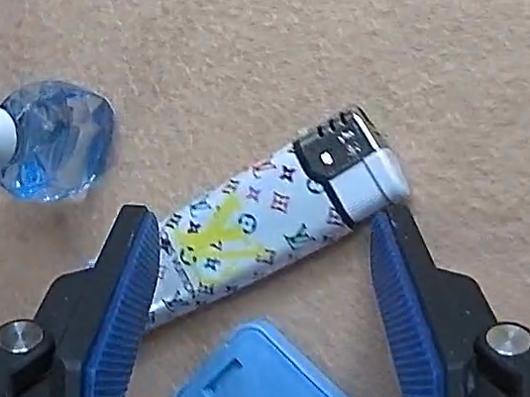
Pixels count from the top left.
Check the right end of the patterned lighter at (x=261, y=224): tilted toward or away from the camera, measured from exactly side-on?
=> Toward.
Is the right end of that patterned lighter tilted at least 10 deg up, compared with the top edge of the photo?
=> Yes.
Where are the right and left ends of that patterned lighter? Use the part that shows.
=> (x=387, y=143) and (x=132, y=300)
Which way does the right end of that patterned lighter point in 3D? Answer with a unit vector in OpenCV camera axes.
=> x=0.79, y=-0.51, z=-0.35
